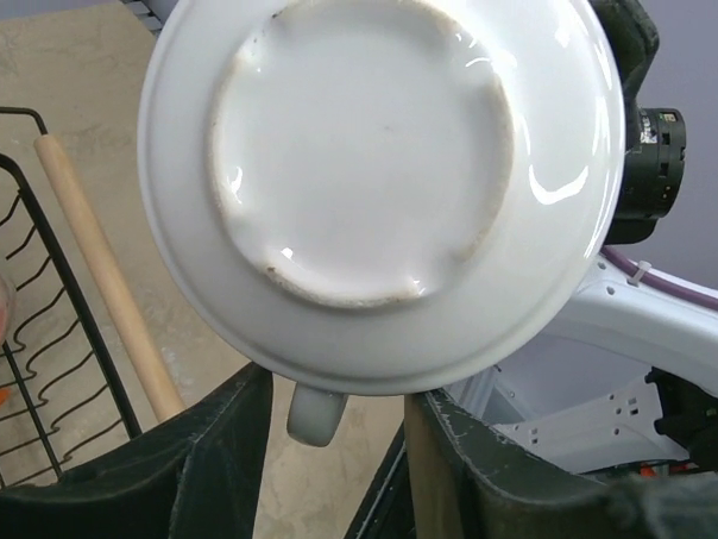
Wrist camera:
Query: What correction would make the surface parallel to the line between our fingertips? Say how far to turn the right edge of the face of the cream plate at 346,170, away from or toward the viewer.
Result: Turn it 13° away from the viewer
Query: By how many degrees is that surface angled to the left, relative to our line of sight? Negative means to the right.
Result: 14
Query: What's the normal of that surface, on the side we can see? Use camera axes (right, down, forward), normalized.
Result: x=-0.22, y=0.14, z=-0.97
